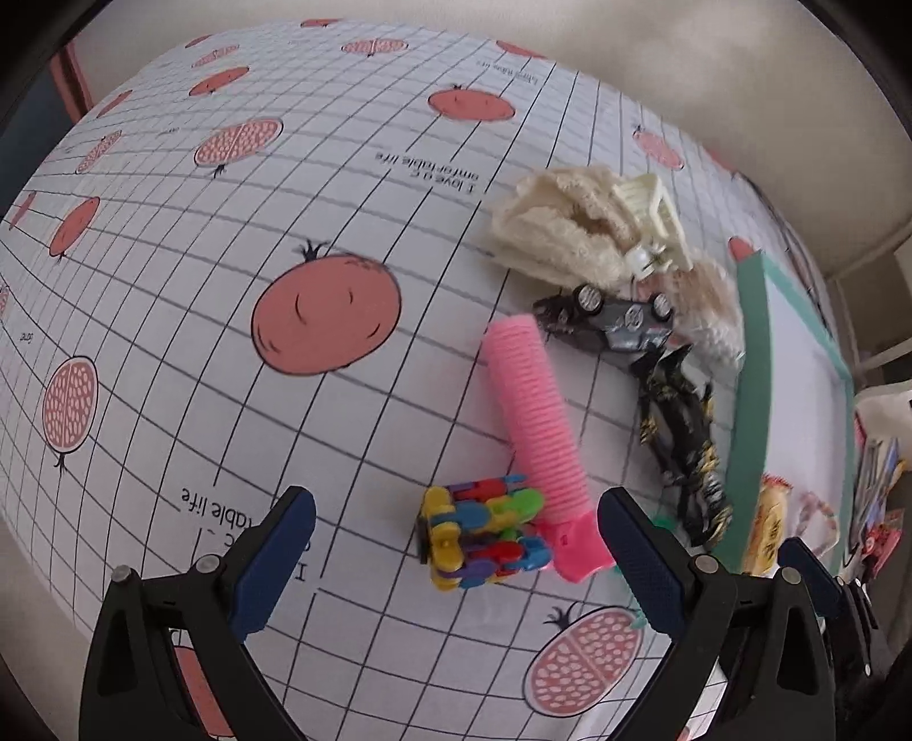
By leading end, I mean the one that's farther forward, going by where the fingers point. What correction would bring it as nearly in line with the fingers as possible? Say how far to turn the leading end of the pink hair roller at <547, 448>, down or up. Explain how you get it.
Ends: upper <502, 318>; lower <585, 579>
Axis, lower to upper (right, down, forward): (-0.28, -0.91, 0.31)
Fingers: (-0.01, -0.20, 0.98)
Result: turn it down by 59 degrees

